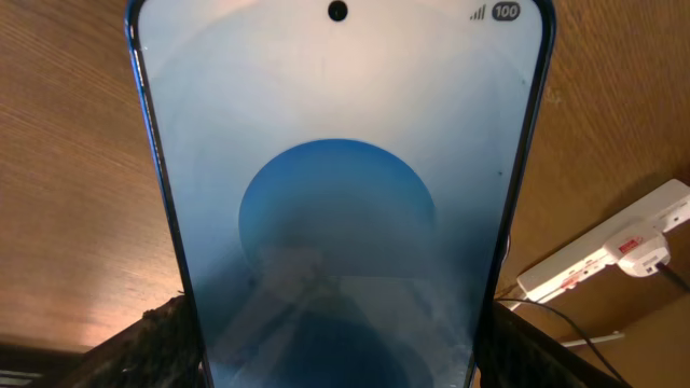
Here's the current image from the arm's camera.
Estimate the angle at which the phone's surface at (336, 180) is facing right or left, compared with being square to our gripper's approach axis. left by 2 degrees
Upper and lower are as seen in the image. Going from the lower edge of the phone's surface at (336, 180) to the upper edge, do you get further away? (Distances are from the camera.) no
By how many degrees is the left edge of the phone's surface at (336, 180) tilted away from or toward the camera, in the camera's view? away from the camera by 4 degrees
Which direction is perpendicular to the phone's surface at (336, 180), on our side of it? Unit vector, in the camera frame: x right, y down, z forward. [-0.04, 0.38, -0.92]
